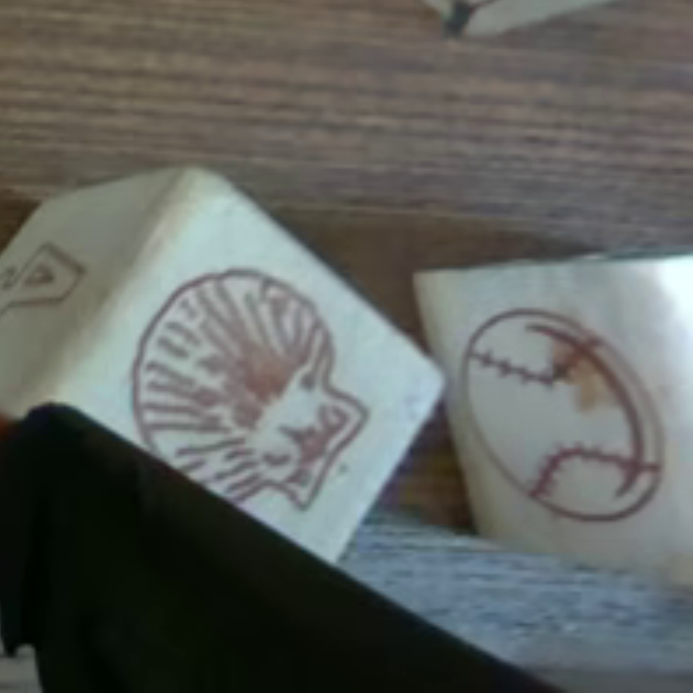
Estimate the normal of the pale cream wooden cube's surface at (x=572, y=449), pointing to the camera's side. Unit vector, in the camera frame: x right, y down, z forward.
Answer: [-0.73, 0.24, -0.64]
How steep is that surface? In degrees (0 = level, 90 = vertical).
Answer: 88 deg.
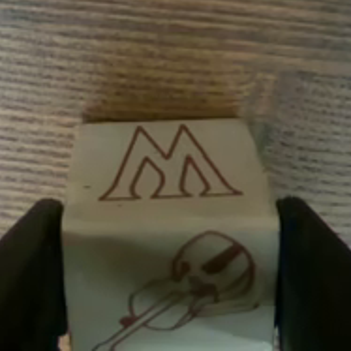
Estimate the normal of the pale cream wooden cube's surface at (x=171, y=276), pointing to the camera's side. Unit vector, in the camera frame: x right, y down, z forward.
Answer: [0.03, 0.49, -0.87]
